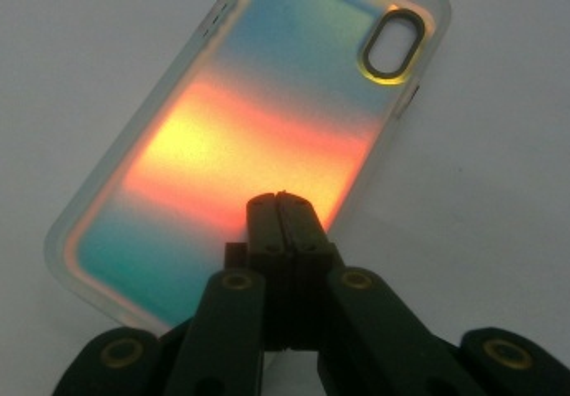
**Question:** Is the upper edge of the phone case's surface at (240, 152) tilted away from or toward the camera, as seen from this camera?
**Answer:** away

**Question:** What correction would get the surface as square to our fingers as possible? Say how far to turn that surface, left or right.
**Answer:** 0 degrees

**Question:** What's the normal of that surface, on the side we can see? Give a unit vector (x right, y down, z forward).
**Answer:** (0.12, -0.21, -0.97)

